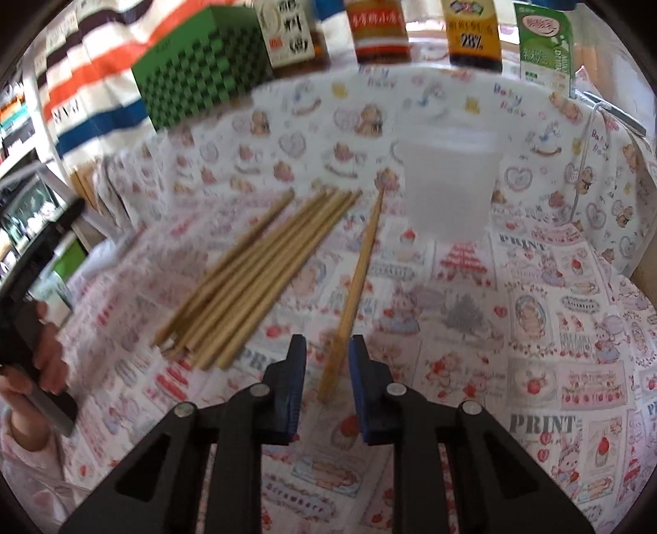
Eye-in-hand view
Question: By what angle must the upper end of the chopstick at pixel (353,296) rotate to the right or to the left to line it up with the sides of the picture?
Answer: turn it 16° left

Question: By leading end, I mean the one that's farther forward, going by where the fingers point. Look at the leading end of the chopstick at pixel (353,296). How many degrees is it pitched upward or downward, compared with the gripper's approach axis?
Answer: 34° up

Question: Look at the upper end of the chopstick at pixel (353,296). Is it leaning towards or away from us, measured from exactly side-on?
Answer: away

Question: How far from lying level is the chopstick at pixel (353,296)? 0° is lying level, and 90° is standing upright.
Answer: 0°

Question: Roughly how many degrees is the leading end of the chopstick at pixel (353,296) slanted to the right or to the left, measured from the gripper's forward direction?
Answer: 19° right

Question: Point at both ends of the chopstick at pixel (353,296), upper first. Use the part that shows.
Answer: (381,189) and (322,402)

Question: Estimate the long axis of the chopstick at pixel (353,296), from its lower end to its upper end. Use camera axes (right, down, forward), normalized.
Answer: (0.27, -0.69, 0.67)

